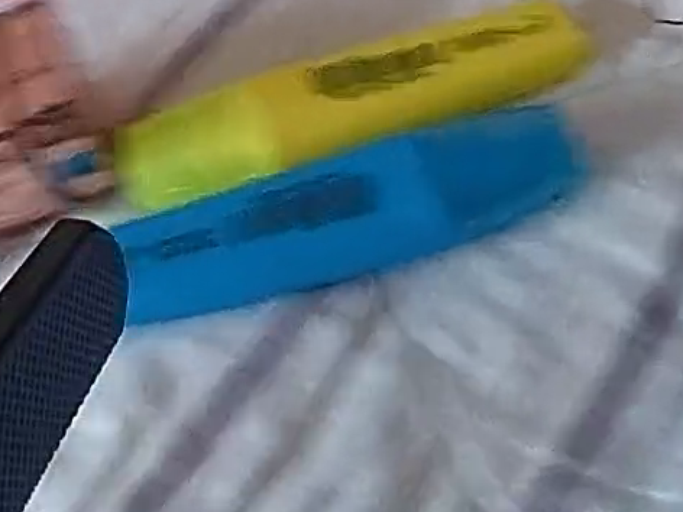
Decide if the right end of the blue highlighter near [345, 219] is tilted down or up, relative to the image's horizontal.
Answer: up
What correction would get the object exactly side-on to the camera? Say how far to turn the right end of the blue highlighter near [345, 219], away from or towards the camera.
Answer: turn it 4° away from the camera
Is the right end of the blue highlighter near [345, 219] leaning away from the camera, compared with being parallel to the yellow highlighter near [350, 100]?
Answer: no
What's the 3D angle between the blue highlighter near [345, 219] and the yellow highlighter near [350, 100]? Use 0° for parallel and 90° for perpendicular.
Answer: 9°
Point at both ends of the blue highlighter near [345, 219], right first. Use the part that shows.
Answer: [577, 141] and [112, 287]
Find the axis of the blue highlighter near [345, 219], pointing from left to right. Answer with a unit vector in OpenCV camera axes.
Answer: [0.95, -0.31, -0.08]
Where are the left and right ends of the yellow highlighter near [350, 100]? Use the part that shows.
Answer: [112, 173] and [587, 22]
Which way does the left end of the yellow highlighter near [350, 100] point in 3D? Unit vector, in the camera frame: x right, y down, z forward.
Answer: [-0.94, 0.33, -0.07]
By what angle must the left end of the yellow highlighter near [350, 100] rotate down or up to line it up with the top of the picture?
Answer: turn it 18° up
